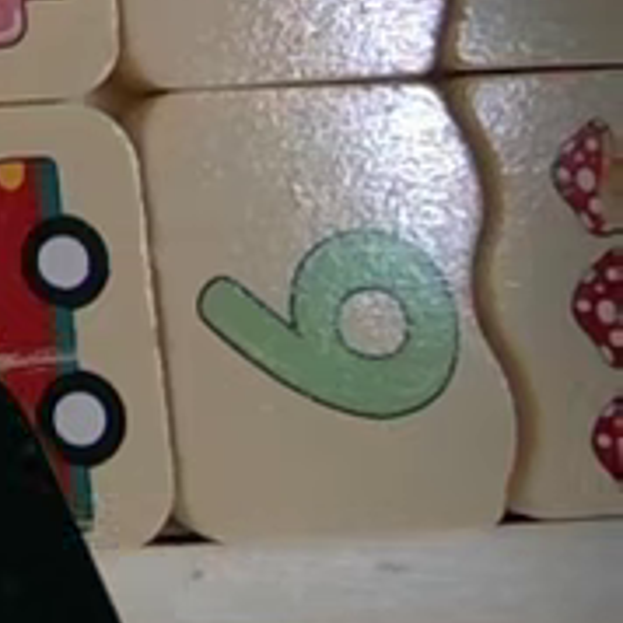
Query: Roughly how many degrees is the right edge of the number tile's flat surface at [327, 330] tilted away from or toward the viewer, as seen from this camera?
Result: 32° away from the viewer.
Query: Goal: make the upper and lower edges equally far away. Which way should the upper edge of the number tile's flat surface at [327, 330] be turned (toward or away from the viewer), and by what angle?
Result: Turn it 3° away from the viewer.
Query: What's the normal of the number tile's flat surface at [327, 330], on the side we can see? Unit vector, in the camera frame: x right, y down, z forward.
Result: [0.53, 0.03, -0.85]
